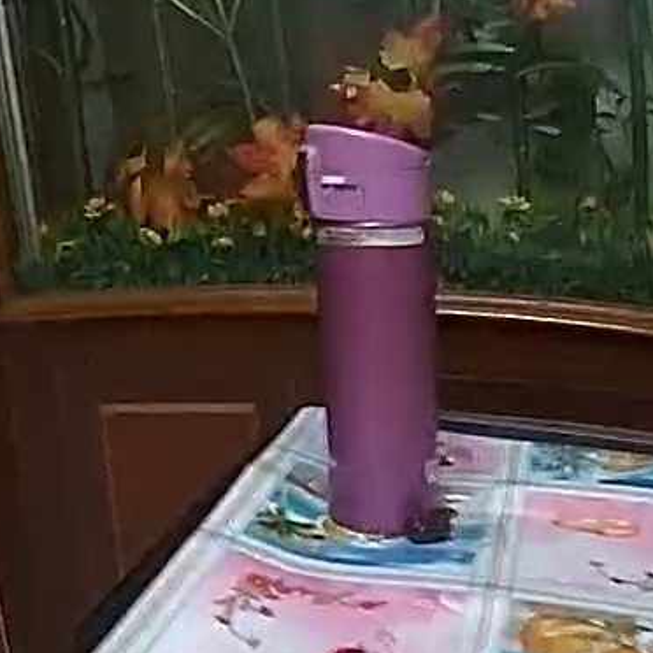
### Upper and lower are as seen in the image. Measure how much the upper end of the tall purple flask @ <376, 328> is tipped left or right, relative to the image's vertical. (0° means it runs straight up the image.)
Left by 3 degrees

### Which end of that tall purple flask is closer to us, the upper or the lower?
The upper end

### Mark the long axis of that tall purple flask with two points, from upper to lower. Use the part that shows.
<360, 124> and <383, 536>

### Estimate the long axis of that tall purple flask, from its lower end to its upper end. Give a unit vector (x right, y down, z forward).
[-0.04, -0.98, -0.20]

